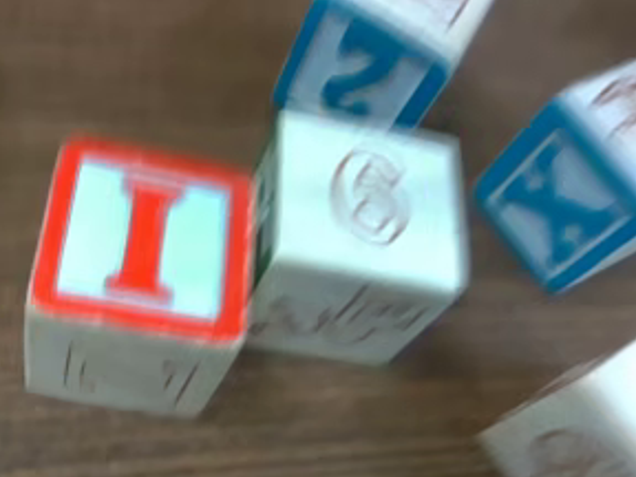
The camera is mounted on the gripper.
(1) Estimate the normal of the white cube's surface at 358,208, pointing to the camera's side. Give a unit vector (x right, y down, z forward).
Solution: [0.35, -0.52, -0.78]
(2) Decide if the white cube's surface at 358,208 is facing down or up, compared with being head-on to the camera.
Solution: Up.
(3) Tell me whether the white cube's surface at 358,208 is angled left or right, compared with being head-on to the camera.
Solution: Right.
